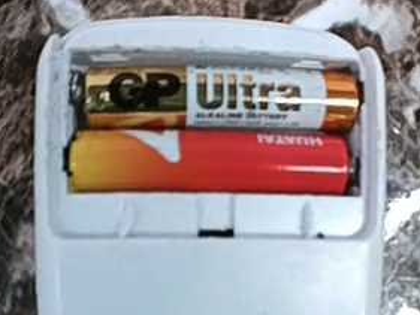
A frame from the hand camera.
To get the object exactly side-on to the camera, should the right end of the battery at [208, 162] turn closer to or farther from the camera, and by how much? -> Turn it closer to the camera by 5 degrees
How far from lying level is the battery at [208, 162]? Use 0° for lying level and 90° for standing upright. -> 1 degree
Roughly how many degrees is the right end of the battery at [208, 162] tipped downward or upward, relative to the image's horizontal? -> Downward by 2 degrees
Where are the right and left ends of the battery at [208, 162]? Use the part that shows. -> [350, 168] and [66, 161]
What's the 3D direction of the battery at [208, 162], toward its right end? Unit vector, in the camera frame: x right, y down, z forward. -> (1.00, 0.03, 0.09)
